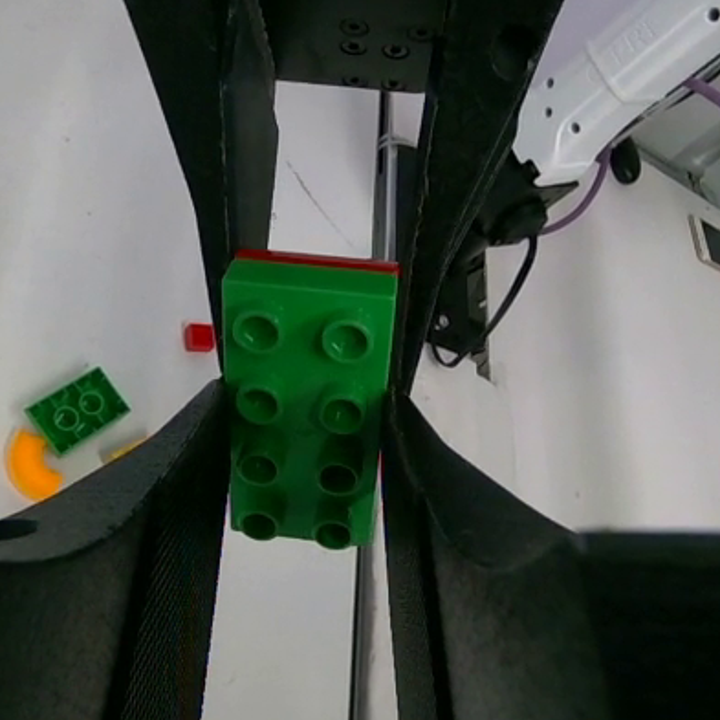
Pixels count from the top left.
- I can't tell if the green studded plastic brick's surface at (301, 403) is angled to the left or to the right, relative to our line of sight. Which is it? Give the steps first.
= Normal (right, down, forward): (-0.08, 0.54, -0.84)
Result: To the left
